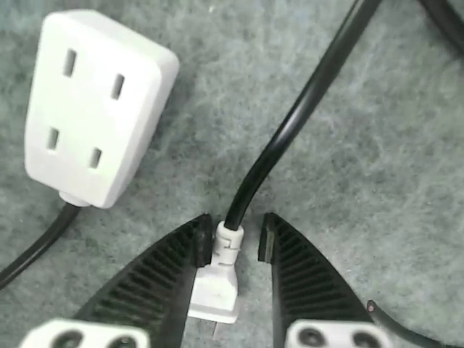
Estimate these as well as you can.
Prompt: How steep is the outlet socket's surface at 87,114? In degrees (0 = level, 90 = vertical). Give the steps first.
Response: Normal (right, down, forward): x=-0.11, y=0.45, z=-0.89
Up: x=-0.03, y=0.40, z=-0.91
Result: 5°

